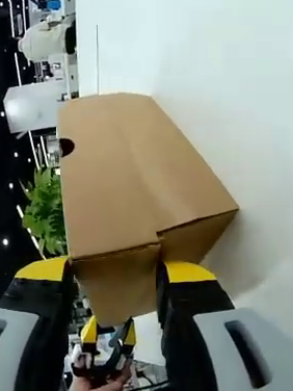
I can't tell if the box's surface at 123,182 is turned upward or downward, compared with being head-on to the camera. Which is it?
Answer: upward
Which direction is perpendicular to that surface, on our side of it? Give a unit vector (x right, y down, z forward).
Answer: [0.12, -0.60, -0.79]
